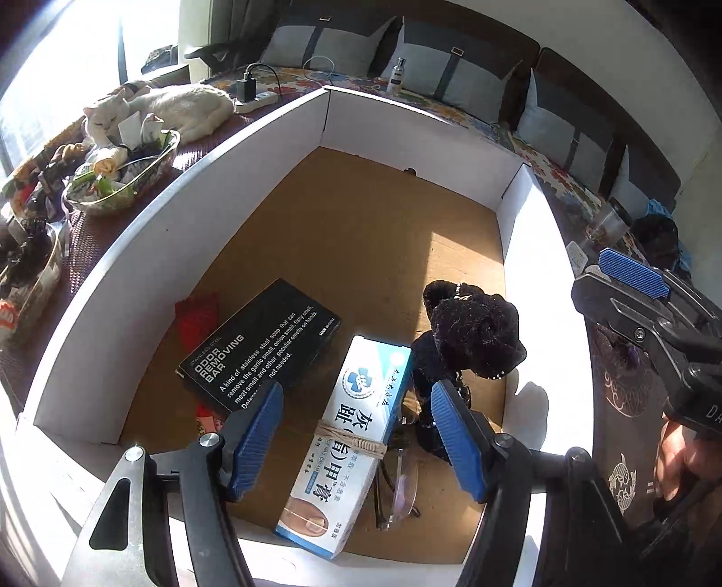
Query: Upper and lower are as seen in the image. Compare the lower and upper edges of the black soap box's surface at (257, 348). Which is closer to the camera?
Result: the lower edge
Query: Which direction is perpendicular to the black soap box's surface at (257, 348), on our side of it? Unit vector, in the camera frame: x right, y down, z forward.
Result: x=0.38, y=-0.65, z=-0.66
